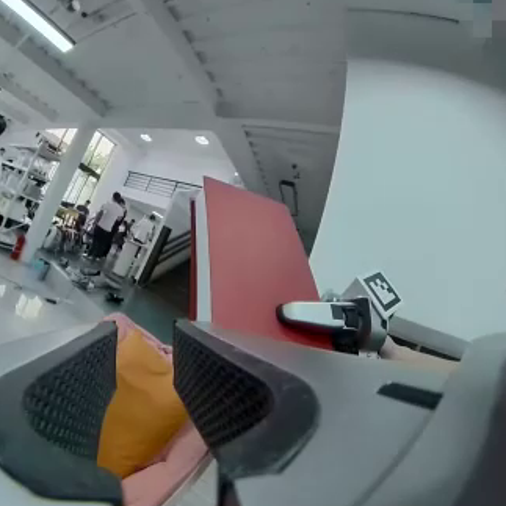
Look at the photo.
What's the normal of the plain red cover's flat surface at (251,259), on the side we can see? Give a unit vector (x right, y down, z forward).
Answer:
x=0.56, y=-0.49, z=-0.67
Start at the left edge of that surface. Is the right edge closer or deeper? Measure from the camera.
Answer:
deeper
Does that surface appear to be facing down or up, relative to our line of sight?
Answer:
up
